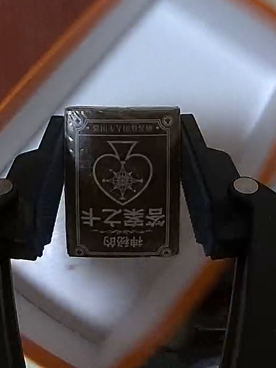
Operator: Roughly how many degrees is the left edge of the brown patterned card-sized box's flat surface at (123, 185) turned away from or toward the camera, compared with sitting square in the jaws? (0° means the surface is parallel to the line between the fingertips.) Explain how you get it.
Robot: Normal (right, down, forward): (0.02, 0.07, -1.00)
Line between the fingertips: (1.00, -0.01, 0.06)
Result: 2° away
